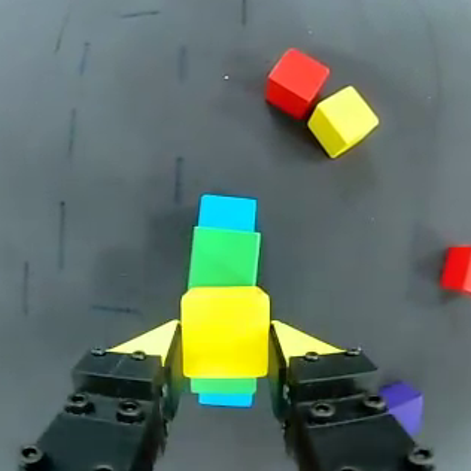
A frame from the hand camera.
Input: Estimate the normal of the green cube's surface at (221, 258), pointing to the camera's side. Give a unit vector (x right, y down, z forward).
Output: [0.00, -0.05, -1.00]
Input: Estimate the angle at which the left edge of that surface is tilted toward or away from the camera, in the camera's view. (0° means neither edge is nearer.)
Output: 2° away.
